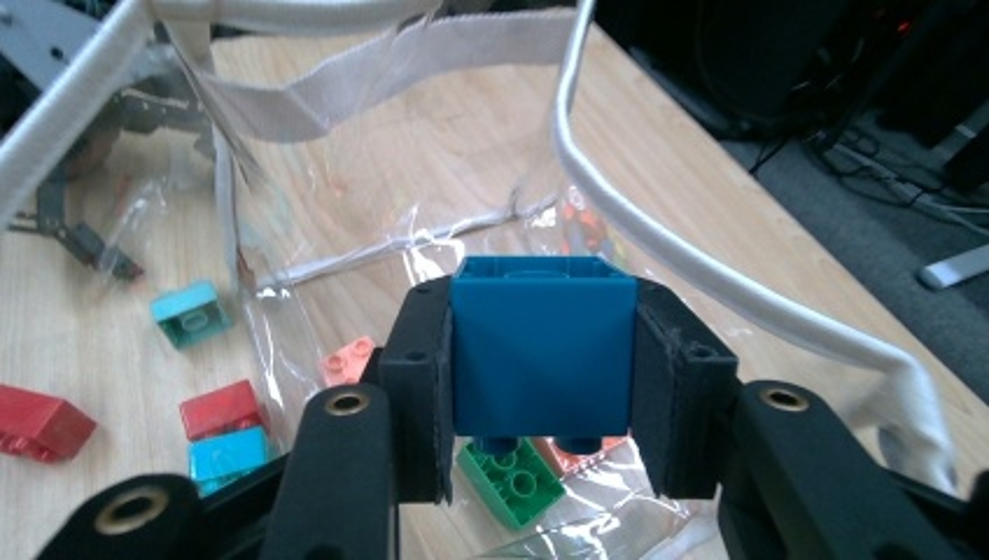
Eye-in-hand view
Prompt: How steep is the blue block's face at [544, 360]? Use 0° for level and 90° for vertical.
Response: 41 deg.

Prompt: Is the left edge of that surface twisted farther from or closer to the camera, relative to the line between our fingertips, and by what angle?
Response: Farther from the camera by 1 deg.

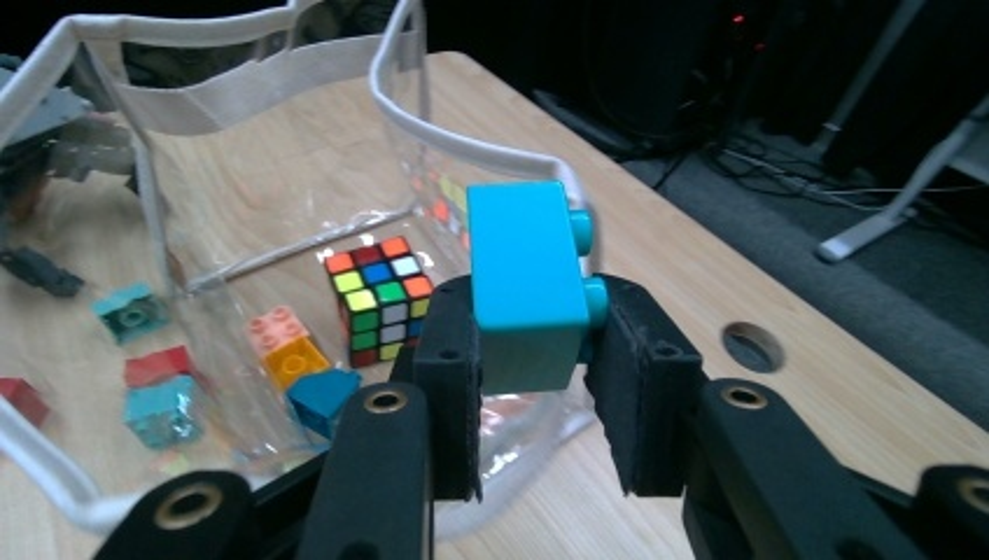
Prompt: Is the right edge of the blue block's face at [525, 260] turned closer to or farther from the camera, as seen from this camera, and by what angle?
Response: Farther from the camera by 5 deg.

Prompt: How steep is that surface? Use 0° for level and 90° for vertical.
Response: 15 deg.

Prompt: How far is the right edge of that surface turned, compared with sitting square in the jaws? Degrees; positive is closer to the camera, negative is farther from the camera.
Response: -1

